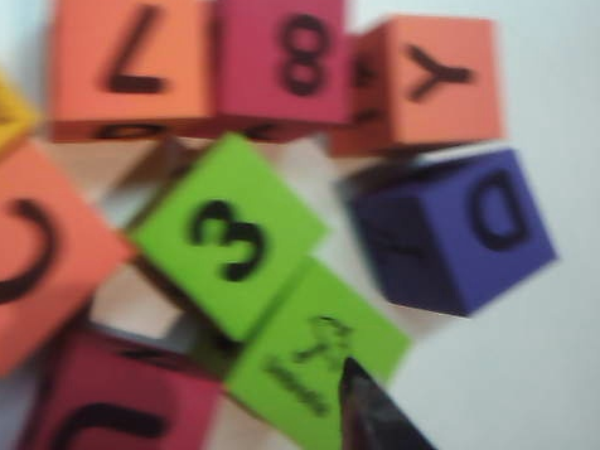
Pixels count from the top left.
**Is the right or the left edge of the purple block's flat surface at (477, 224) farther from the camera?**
the right edge

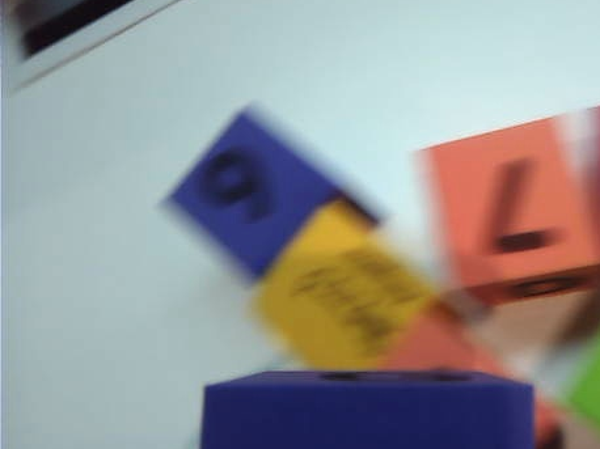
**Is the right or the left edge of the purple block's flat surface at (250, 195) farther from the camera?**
the left edge

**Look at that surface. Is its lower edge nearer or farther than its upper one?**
nearer

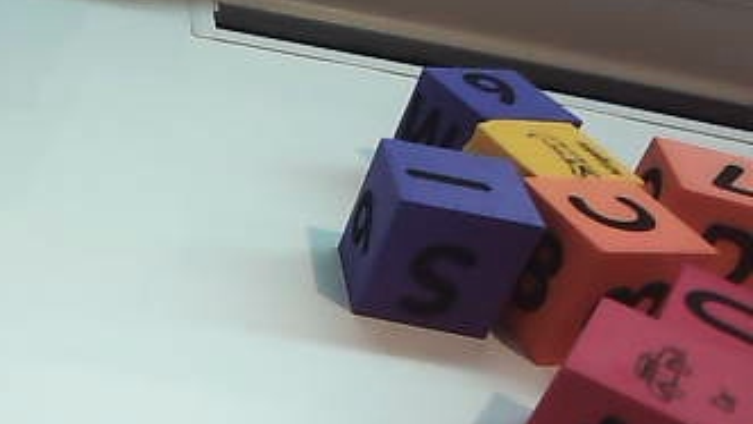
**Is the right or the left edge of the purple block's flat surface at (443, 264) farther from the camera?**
the right edge

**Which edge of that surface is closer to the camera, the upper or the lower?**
the upper edge

